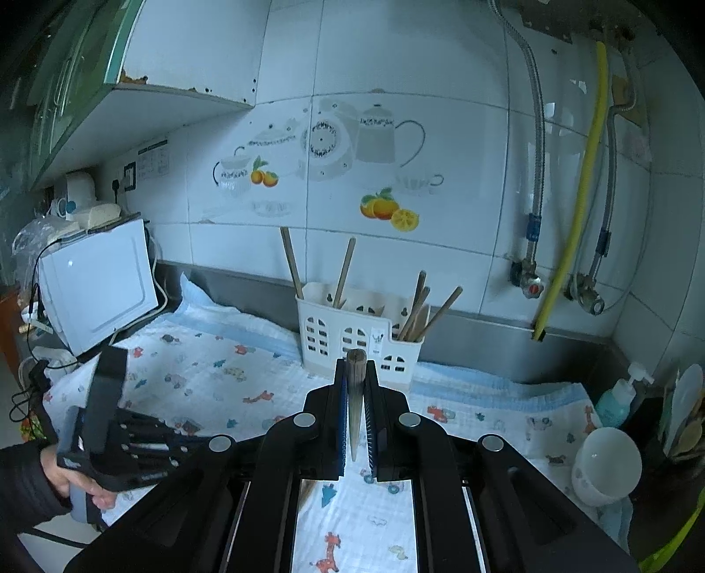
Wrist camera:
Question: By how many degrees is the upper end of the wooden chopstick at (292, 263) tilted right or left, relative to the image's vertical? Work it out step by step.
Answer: Ends: upper (283, 226); lower (301, 300)
Result: Left by 14 degrees

